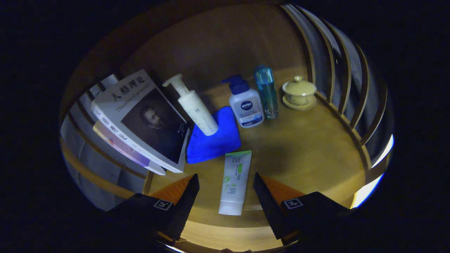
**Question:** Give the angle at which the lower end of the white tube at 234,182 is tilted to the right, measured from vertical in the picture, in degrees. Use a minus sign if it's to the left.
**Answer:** -7

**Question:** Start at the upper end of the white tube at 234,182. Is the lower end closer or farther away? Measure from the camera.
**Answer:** Closer.

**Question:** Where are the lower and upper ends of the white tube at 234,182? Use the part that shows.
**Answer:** 230,215 and 238,149

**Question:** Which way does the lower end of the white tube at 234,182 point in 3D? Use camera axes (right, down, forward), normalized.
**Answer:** x=-0.14, y=0.75, z=-0.65

